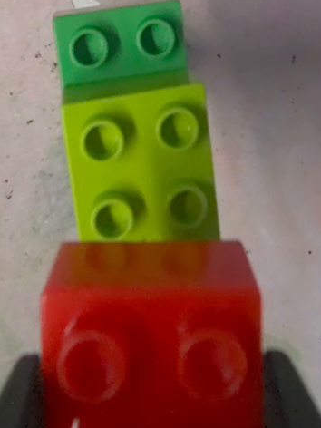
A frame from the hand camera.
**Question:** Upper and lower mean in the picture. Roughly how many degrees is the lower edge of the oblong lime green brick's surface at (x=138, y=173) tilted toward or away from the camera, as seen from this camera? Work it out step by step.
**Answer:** Normal (right, down, forward): [0.06, 0.28, -0.96]
Result: 13° away from the camera.

